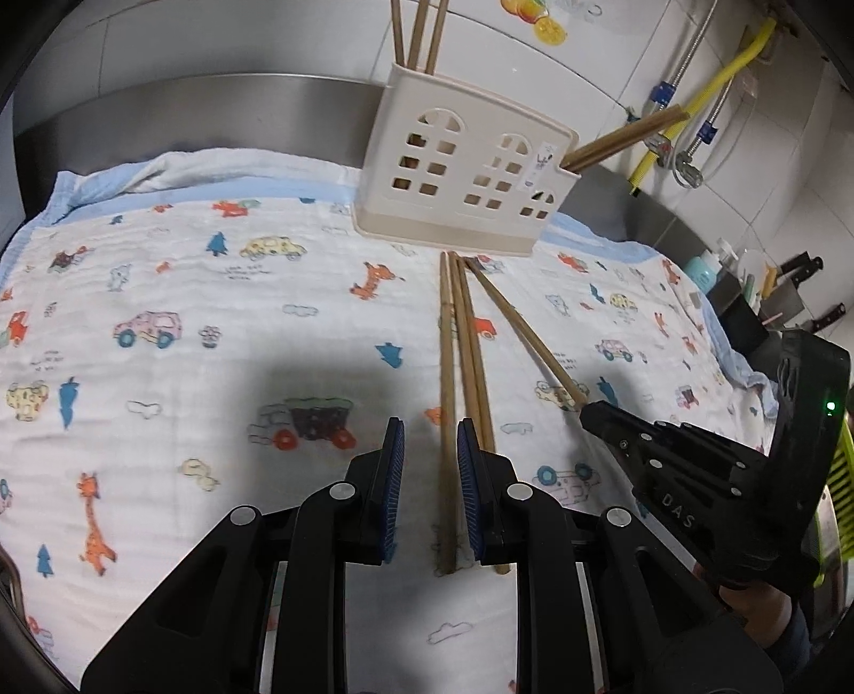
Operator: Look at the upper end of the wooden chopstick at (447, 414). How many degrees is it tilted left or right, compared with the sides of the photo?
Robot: left by 1°
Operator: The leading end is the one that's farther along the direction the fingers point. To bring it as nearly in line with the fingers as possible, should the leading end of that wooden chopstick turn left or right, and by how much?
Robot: turn it left by 2°
